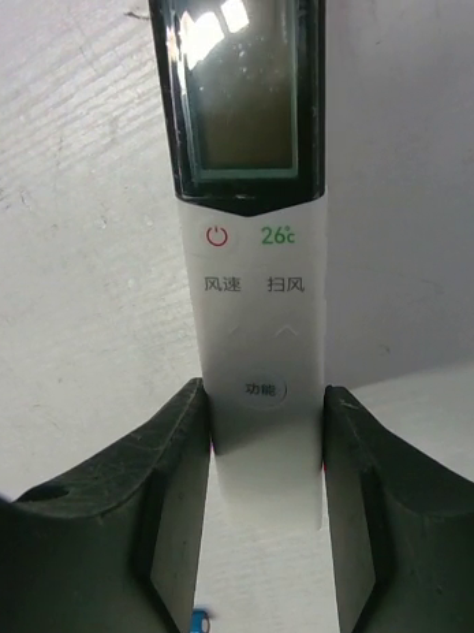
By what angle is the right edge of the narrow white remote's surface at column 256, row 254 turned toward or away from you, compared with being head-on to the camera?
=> toward me by 8 degrees
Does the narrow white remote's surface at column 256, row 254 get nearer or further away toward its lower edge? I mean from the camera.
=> further away
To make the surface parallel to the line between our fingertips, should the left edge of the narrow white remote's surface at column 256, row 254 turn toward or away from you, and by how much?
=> turn it toward me by 6 degrees
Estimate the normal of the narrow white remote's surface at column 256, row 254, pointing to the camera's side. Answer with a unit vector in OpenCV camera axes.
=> (-0.16, 0.52, -0.84)
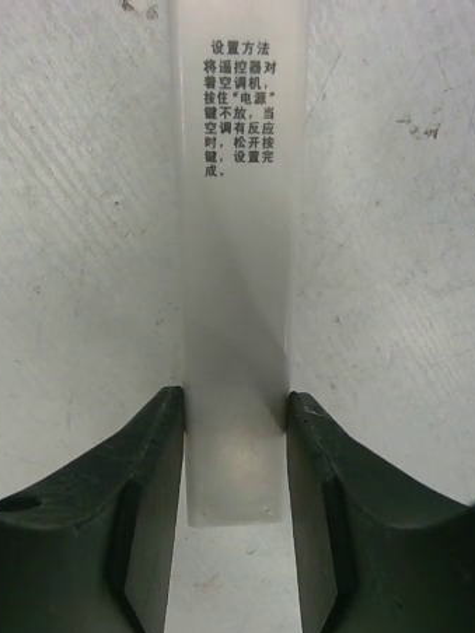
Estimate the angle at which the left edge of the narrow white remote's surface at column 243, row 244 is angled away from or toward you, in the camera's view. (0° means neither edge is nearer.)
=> toward me by 5 degrees
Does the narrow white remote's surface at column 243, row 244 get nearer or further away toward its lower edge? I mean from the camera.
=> further away
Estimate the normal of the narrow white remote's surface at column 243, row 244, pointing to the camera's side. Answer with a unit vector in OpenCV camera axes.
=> (0.08, 0.40, -0.91)
